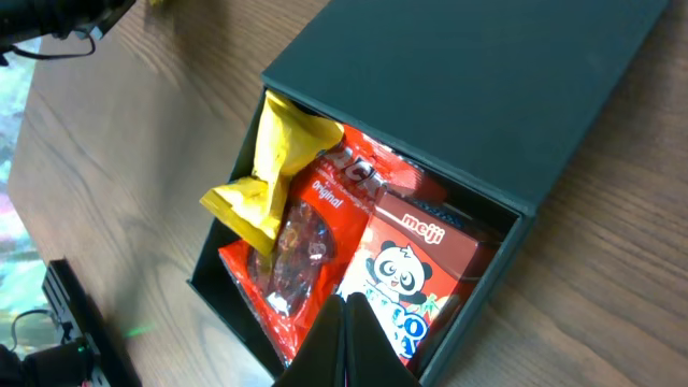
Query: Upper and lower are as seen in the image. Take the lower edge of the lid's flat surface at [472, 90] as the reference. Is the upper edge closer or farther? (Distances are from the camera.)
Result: farther
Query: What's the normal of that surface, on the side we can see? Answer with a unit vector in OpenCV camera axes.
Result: (-0.27, -0.41, -0.87)
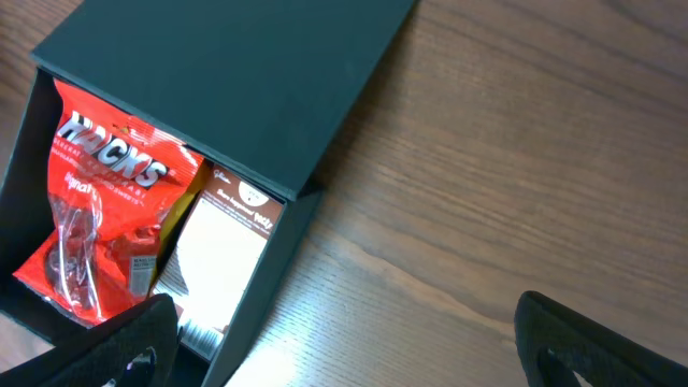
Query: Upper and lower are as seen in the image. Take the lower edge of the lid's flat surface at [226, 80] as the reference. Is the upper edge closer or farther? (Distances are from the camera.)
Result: farther
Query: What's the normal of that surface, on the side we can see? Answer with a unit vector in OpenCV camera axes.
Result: (0.03, -0.30, -0.95)
